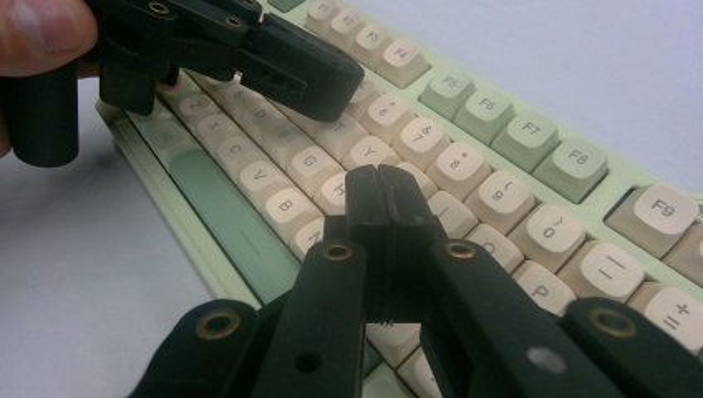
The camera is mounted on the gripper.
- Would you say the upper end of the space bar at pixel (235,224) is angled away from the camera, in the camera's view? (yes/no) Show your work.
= Ends: upper (181,154); lower (286,290)
Axis, lower to upper (right, down, forward): x=-0.65, y=-0.61, z=0.46
Result: Yes
